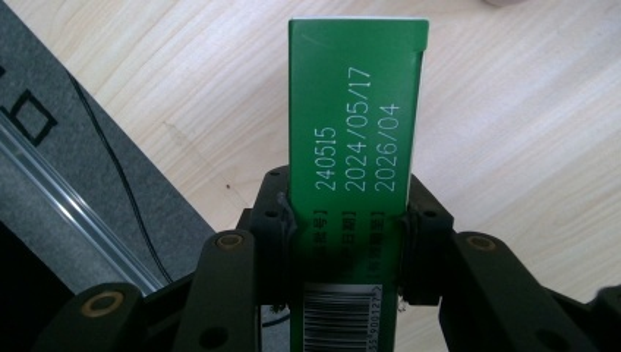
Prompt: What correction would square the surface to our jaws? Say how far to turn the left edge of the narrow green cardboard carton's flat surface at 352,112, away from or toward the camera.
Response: Turn it 3 degrees toward the camera.

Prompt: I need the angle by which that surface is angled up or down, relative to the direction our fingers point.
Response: 1 degree down.

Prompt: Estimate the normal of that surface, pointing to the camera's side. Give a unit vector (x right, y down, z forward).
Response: (-0.05, 0.32, -0.95)

